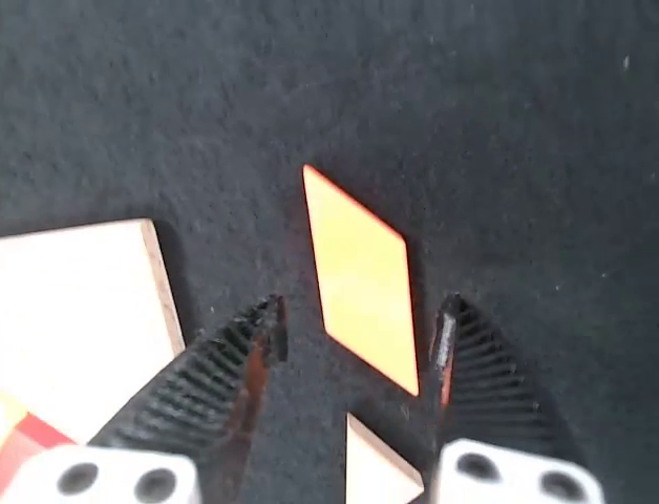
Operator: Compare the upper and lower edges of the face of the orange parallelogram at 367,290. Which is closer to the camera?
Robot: Upper.
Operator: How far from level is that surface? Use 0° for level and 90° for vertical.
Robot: 5 degrees.
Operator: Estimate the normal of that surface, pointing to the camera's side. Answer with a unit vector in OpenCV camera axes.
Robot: (-0.14, 0.30, -0.94)
